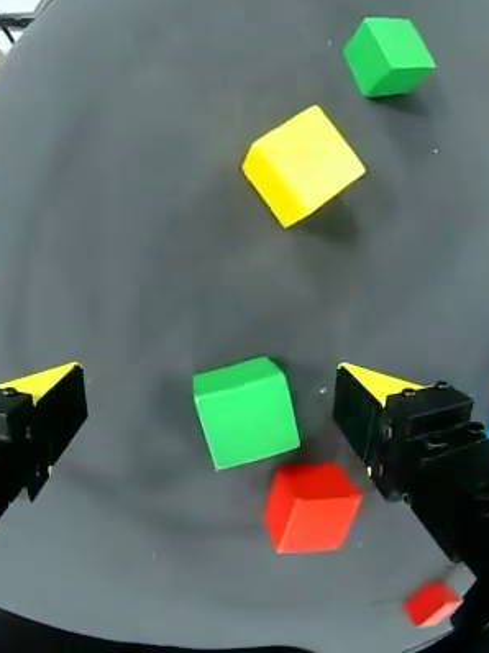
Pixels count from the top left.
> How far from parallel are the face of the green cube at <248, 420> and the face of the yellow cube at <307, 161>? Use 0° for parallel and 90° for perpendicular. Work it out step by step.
Normal (right, down, forward): (0.12, 0.11, -0.99)
Other normal: (0.12, 0.15, -0.98)
Result: 2°
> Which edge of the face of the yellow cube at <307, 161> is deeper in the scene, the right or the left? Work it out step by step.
Normal (right, down, forward): (0.12, 0.15, -0.98)
Result: right
